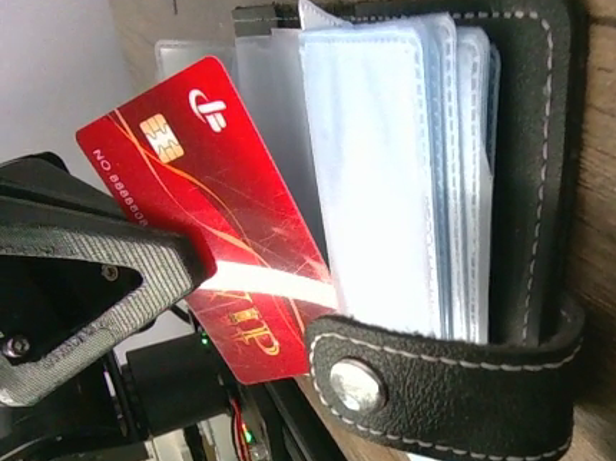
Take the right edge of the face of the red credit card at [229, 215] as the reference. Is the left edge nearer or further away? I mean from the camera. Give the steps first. Normal (right, down, forward): (-0.46, 0.38, -0.80)
Result: further away
